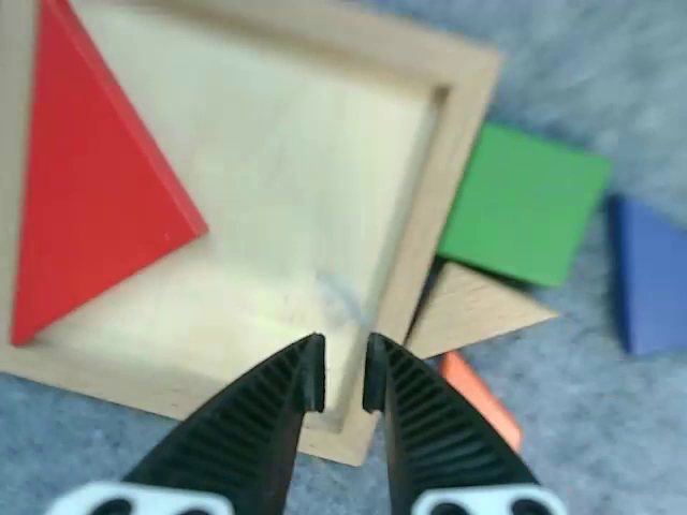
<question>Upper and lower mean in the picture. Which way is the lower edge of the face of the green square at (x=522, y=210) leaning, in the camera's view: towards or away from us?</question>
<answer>Away</answer>
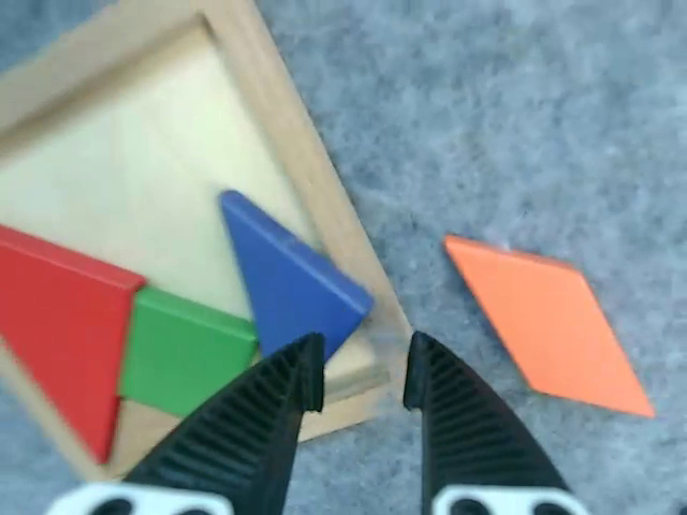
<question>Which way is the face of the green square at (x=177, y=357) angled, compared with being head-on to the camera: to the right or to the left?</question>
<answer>Left</answer>
